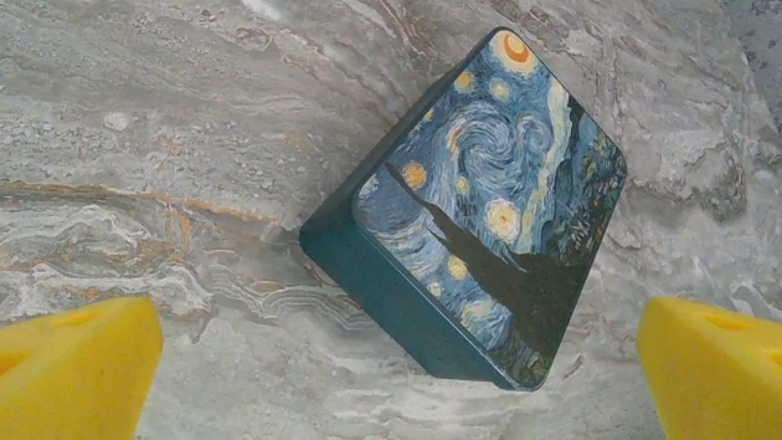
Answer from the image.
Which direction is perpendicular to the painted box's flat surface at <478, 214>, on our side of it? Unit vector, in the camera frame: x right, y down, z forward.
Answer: x=0.47, y=-0.20, z=-0.86
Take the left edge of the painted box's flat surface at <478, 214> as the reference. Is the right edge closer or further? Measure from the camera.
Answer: further
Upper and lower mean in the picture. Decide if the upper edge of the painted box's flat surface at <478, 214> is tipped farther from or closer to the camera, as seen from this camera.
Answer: farther from the camera
